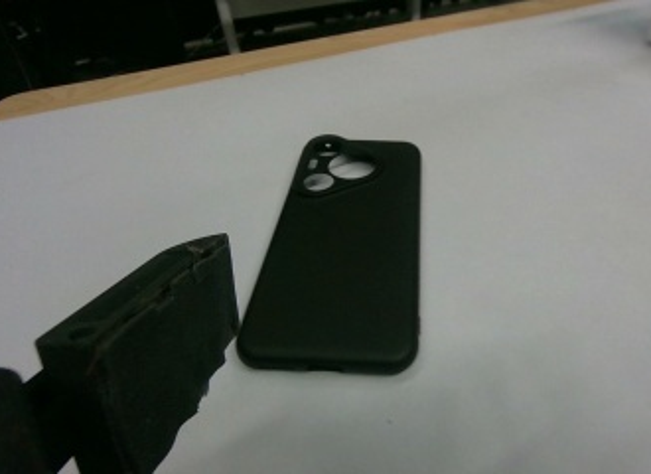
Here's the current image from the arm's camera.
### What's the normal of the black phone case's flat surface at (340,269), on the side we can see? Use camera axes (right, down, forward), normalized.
x=-0.10, y=-0.70, z=-0.70

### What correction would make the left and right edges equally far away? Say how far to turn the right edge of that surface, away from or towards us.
Turn it away from us by 6°.

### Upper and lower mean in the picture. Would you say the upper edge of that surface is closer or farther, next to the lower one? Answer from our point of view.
Farther.

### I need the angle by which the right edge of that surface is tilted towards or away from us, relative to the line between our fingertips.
Away by 2°.

